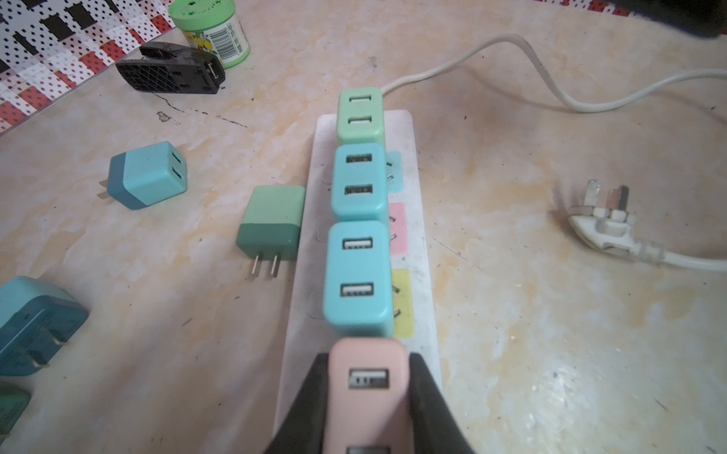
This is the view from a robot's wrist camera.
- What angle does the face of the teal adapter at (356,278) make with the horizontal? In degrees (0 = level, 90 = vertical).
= 8 degrees
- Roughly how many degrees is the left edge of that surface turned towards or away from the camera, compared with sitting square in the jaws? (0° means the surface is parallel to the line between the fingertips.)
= away from the camera by 2 degrees
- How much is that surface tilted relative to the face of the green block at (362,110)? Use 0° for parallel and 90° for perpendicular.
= 6 degrees
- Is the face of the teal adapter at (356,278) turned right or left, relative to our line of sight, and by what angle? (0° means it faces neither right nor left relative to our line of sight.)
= left by 4 degrees
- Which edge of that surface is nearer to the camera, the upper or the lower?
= the lower edge
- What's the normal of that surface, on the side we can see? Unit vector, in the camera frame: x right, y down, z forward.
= x=-0.04, y=-0.59, z=-0.81
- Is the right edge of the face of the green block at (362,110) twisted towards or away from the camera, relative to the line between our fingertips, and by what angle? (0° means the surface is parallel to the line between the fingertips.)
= towards the camera by 6 degrees
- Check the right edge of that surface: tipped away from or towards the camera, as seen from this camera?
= towards the camera
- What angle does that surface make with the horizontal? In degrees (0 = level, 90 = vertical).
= 2 degrees
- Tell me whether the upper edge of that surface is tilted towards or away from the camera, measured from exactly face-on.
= away from the camera
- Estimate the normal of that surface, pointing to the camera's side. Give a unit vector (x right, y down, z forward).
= x=-0.11, y=-0.51, z=-0.85
